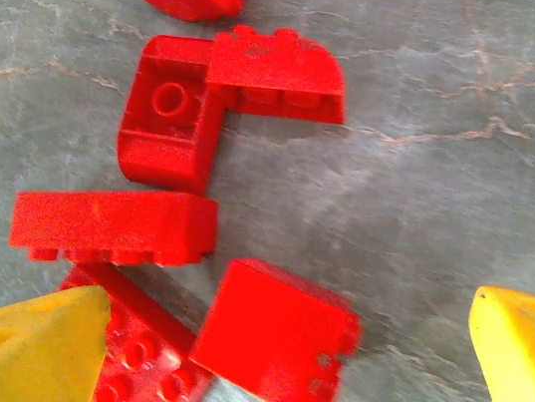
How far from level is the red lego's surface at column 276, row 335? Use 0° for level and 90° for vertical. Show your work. Normal (right, down, forward): x=-0.19, y=-0.14, z=-0.97
Up: x=-0.20, y=-0.12, z=-0.97
Result: 2°
